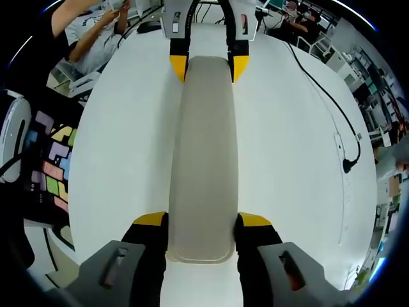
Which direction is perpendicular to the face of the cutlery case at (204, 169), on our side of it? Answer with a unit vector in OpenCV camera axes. [0.04, -0.32, -0.95]
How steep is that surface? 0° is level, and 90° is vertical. 3 deg
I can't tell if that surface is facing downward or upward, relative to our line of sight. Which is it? Up
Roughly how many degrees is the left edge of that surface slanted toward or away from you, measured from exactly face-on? 2 deg toward
